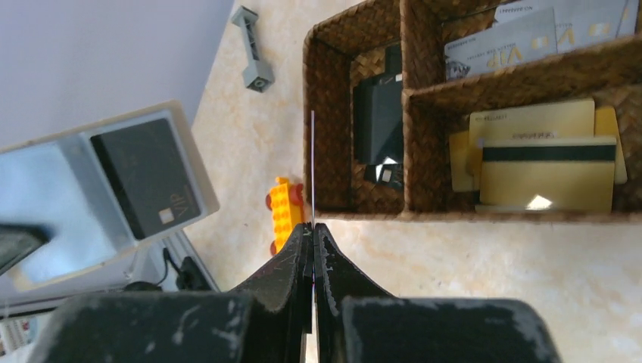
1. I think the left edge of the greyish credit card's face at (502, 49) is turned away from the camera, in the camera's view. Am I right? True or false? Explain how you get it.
Normal (right, down, forward): [-0.68, -0.07, -0.73]
Result: True.
